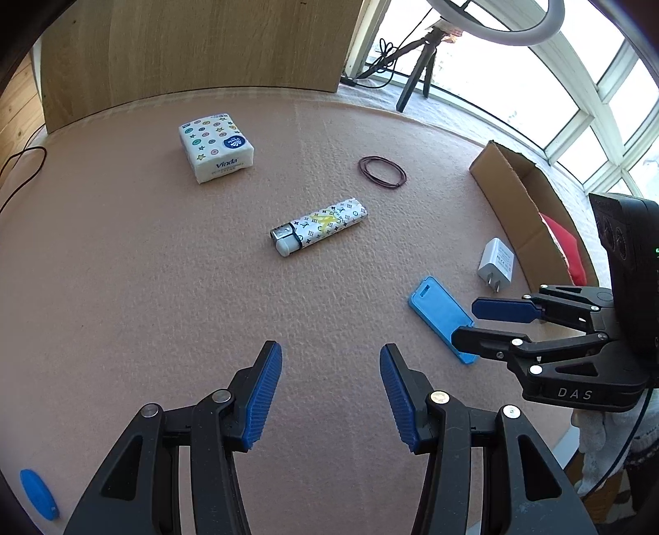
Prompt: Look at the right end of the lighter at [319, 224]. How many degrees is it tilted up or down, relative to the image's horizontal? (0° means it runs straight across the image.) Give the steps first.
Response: Ends: right [364, 204]; left [275, 245]
Result: 25 degrees up.

